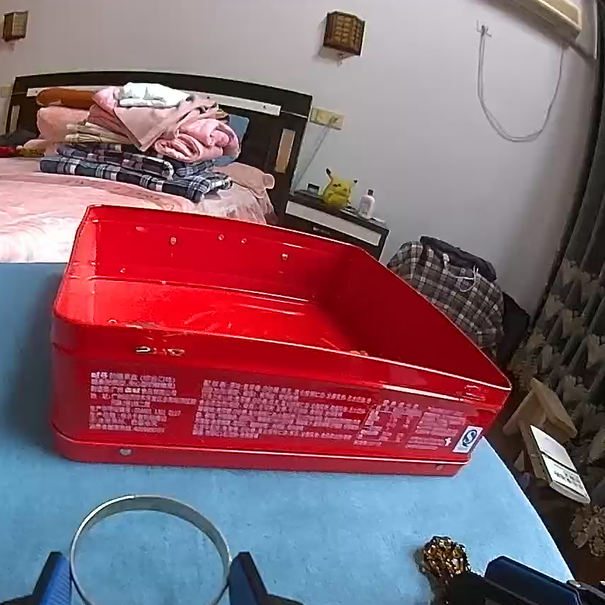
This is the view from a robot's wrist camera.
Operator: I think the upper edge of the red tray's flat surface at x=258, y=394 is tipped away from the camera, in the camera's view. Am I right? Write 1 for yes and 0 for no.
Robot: 0
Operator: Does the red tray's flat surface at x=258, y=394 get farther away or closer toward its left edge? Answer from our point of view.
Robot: closer
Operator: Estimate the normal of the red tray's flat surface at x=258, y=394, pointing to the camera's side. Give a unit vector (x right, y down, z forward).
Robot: x=0.34, y=0.40, z=-0.85
